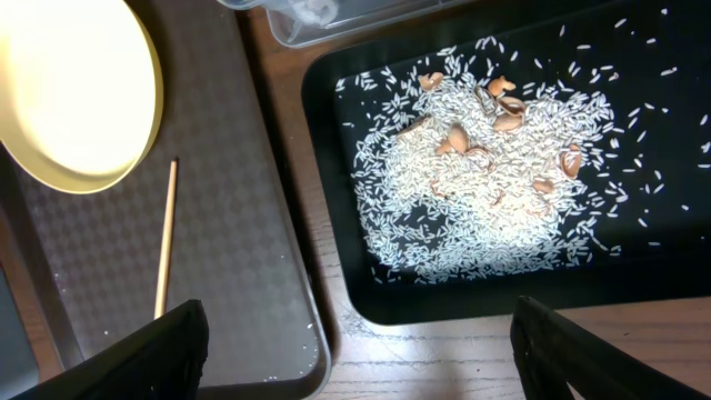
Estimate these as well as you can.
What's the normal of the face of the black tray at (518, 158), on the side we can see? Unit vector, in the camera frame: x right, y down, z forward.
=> x=-0.23, y=0.18, z=-0.96
